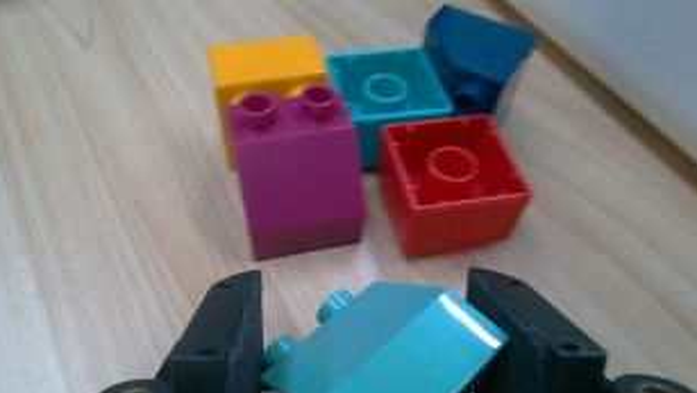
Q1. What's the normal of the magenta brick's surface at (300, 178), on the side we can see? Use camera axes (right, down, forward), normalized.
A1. (0.22, 0.07, -0.97)

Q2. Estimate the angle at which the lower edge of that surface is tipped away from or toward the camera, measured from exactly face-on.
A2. 2° away

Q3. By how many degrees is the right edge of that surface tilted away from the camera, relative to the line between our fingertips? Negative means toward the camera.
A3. 10

